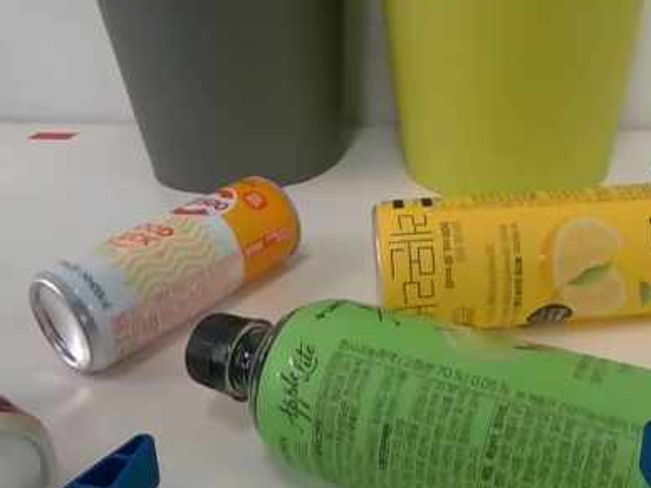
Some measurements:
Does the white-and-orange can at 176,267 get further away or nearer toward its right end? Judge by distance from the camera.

further away

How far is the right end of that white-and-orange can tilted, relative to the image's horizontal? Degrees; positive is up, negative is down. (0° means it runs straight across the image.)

31

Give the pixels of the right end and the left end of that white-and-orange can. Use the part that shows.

289,198 and 51,343

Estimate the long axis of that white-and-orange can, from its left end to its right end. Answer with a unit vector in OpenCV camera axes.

[0.62, -0.45, 0.64]

